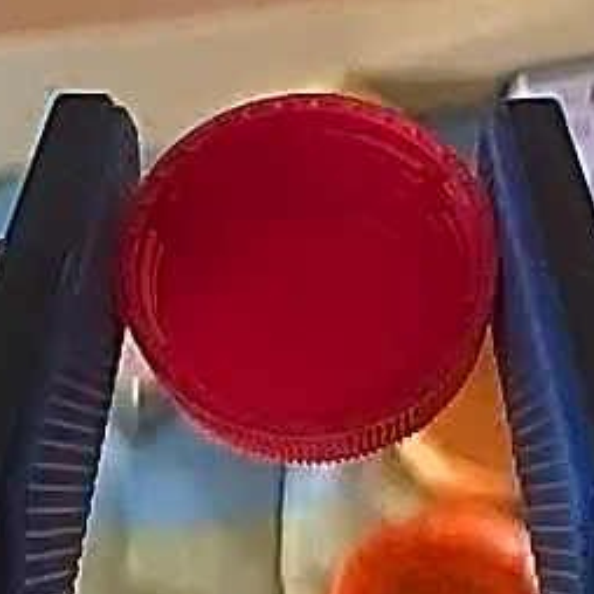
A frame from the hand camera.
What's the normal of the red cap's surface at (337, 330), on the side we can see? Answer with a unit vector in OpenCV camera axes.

x=0.07, y=-0.01, z=-1.00

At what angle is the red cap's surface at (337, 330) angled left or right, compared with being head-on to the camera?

6° right

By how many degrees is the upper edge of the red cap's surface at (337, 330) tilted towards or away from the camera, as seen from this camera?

0°

